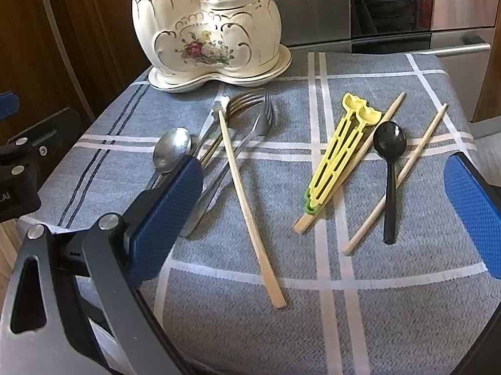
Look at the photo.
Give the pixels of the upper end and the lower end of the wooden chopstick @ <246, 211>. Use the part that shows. <219, 110> and <281, 307>
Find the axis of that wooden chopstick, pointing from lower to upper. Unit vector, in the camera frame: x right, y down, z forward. (-0.24, -0.80, 0.55)
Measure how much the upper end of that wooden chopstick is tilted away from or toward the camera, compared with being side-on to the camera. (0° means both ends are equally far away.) 33° away.
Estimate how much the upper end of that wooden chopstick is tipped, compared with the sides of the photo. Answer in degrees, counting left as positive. 17
